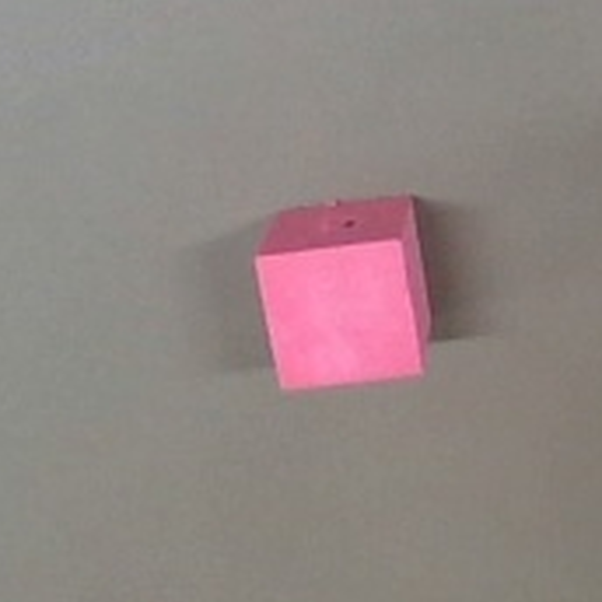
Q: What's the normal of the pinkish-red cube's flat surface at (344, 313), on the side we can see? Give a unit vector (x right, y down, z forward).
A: x=-0.16, y=0.37, z=-0.91
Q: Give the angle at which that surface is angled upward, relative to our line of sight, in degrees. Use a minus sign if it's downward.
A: -23
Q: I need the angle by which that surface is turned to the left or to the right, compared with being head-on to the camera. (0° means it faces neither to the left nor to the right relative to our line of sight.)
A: left by 8°
